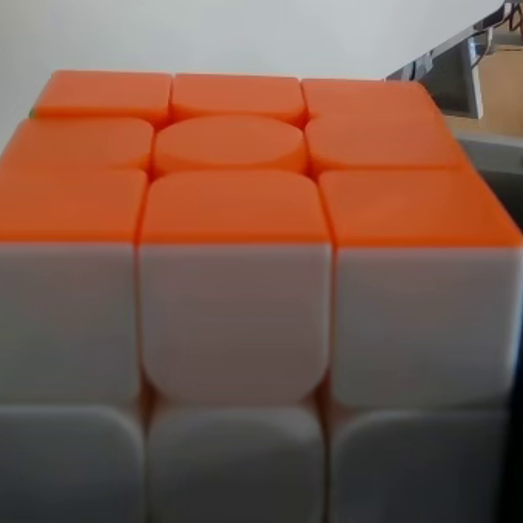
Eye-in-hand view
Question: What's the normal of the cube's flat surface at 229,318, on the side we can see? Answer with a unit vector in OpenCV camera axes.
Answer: (0.08, 0.46, -0.88)

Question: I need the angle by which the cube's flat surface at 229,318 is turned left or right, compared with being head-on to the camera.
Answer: right by 3 degrees

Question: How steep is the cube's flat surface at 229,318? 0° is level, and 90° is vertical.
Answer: 51 degrees

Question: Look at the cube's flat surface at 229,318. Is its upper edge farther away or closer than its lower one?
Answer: closer

